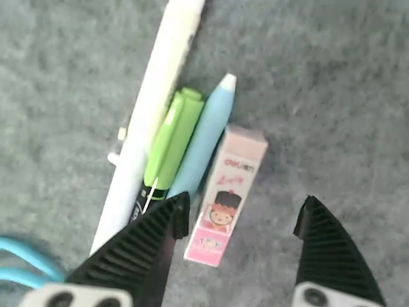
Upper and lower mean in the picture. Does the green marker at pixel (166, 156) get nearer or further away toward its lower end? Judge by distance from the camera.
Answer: further away
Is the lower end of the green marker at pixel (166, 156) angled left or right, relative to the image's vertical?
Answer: left
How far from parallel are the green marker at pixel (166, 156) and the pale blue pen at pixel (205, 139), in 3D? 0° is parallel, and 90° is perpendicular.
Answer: 4 degrees
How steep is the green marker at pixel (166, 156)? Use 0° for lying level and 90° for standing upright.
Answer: 3 degrees
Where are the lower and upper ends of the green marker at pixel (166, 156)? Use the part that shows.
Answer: (137, 224) and (194, 90)
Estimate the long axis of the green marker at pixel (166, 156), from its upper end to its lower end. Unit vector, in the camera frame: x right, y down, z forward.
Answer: x=-0.41, y=0.87, z=0.28
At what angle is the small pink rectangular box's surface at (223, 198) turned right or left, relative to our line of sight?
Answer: 4 degrees right
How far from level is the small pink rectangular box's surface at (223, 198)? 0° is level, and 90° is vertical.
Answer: 4 degrees
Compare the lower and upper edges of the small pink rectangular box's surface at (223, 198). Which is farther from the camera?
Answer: the lower edge
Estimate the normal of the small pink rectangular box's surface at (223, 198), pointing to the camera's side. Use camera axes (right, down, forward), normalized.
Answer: x=0.01, y=0.31, z=-0.95
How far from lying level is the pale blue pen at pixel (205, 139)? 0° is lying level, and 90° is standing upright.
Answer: 1 degree
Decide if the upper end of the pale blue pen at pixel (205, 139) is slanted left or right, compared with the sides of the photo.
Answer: right
